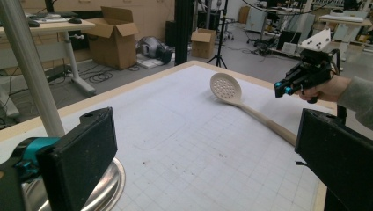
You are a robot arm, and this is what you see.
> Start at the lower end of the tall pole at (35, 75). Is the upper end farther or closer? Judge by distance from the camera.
closer
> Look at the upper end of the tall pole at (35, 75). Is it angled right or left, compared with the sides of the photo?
left
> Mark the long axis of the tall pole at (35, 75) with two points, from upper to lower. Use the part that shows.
(6, 0) and (57, 137)
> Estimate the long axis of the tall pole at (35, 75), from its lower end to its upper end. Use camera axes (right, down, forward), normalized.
[0.07, -0.86, -0.51]
